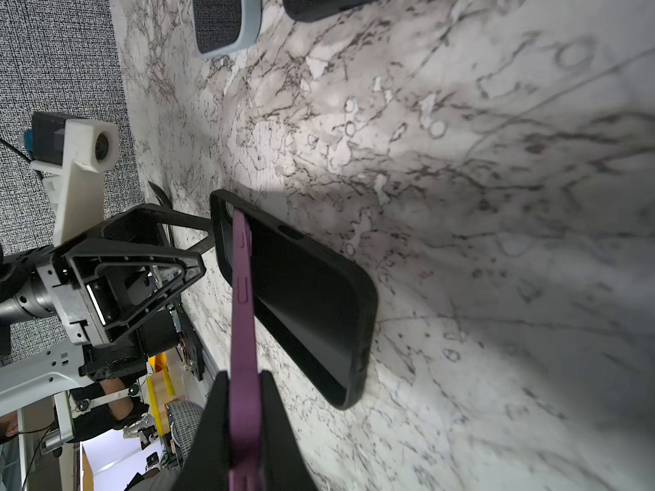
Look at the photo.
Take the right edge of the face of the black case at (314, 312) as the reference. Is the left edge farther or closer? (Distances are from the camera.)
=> farther
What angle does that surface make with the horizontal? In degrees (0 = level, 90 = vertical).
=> 4 degrees
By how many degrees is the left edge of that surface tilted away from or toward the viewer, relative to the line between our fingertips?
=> 60 degrees away from the viewer
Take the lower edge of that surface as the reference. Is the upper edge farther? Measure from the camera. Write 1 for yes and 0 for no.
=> 0
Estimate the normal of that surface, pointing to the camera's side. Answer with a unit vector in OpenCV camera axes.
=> [-0.72, 0.32, -0.62]
